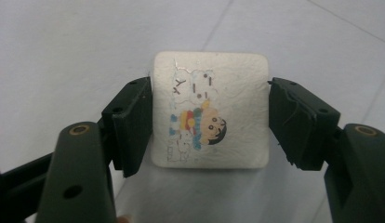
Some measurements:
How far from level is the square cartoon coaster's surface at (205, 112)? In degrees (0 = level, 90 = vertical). 5°
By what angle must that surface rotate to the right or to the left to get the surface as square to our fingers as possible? turn it 1° left
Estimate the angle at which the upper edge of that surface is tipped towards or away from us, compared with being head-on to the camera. 2° towards
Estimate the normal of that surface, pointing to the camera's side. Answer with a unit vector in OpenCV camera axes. [0.00, 0.02, -1.00]
